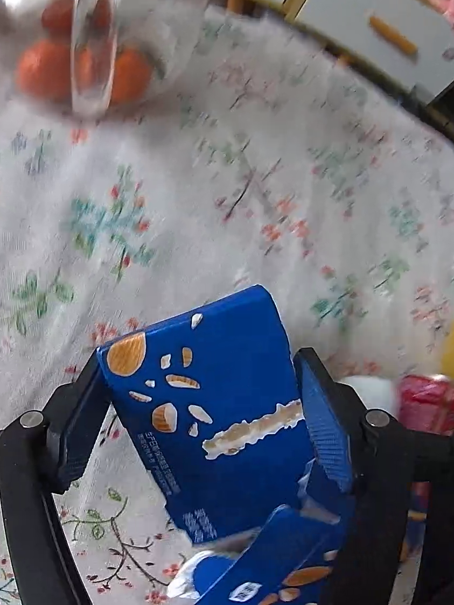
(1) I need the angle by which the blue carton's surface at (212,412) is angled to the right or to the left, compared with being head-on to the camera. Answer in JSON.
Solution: {"direction": "right", "degrees": 4}
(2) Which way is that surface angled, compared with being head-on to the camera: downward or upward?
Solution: down
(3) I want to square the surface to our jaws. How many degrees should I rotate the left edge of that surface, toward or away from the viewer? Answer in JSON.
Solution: {"turn": "away", "degrees": 2}
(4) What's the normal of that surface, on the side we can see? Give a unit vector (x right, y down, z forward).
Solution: [0.11, 0.12, -0.99]
